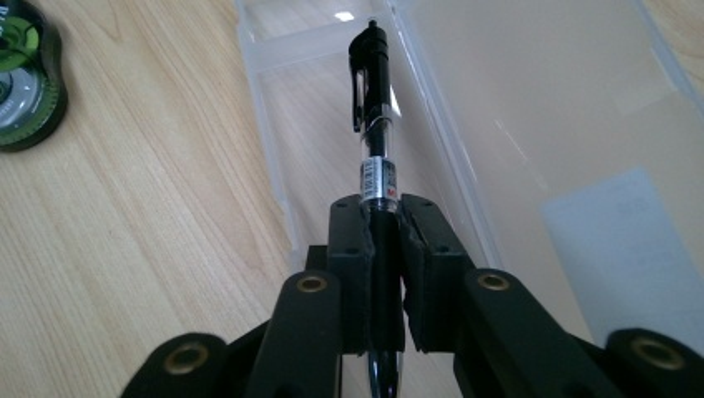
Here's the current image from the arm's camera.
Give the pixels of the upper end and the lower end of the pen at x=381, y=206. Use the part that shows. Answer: x=366, y=21 and x=395, y=397
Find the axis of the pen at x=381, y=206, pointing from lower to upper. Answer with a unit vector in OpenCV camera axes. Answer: x=-0.05, y=-0.95, z=0.30
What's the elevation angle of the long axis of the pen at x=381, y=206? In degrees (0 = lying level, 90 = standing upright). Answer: 3 degrees
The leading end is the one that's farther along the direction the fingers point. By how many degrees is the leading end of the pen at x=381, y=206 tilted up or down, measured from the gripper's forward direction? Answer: Up by 55 degrees
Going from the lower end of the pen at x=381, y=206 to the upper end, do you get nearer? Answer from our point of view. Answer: No
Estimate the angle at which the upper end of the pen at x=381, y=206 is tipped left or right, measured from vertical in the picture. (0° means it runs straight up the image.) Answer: Left by 4 degrees
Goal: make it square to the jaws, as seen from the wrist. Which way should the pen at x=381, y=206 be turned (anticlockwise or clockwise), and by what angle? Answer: Turn it clockwise by 4 degrees
